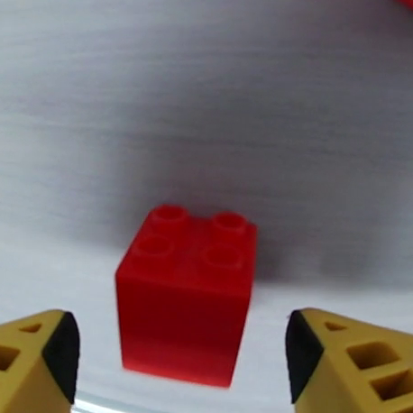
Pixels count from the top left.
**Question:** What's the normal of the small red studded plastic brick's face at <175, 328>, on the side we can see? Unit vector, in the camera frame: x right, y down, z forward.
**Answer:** [-0.14, 0.49, -0.86]

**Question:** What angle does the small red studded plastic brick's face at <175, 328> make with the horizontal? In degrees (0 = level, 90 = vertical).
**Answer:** 2°

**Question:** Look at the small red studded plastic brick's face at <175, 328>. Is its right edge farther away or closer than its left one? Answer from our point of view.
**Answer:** Closer

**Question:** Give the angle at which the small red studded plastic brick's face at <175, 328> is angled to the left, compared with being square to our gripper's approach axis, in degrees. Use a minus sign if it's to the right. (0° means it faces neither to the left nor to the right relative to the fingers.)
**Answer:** 11

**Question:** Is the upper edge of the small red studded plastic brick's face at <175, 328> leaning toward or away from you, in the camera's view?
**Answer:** Toward me

